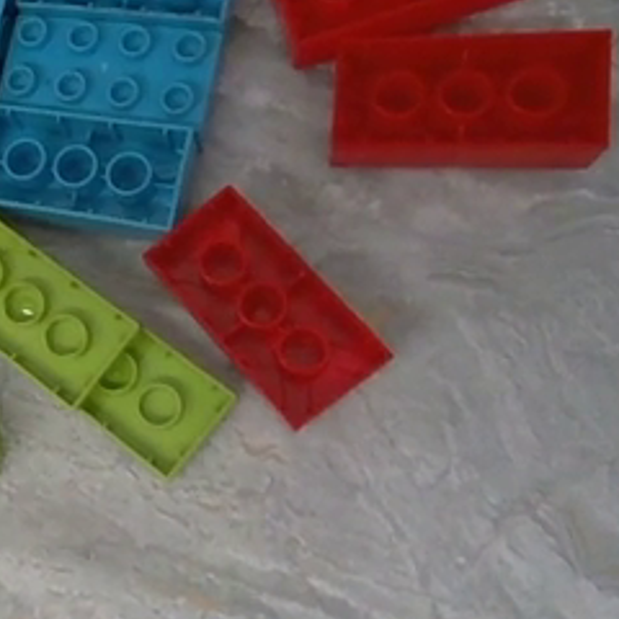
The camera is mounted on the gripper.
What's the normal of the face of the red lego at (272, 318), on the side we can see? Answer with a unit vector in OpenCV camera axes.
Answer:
[-0.08, -0.11, -0.99]
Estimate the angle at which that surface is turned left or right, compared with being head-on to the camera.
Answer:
left by 6 deg
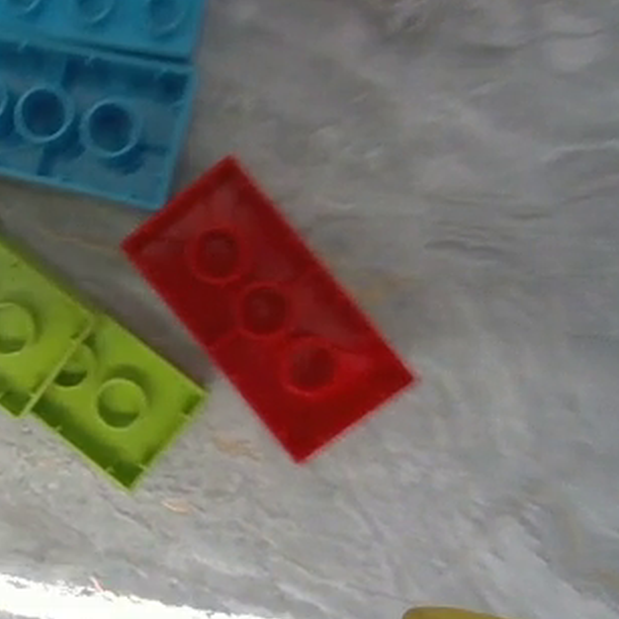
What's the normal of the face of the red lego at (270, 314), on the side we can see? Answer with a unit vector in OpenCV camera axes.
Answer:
[0.07, 0.02, -1.00]
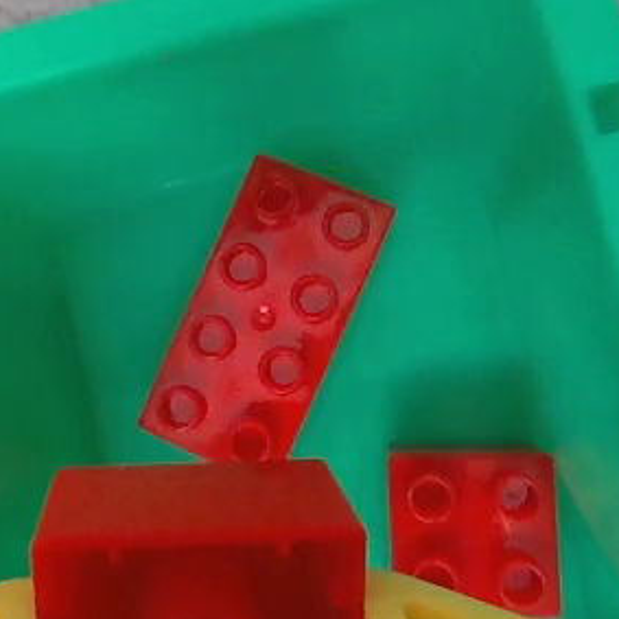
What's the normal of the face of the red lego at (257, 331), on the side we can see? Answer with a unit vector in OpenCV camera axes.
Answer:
[-0.01, -0.03, -1.00]
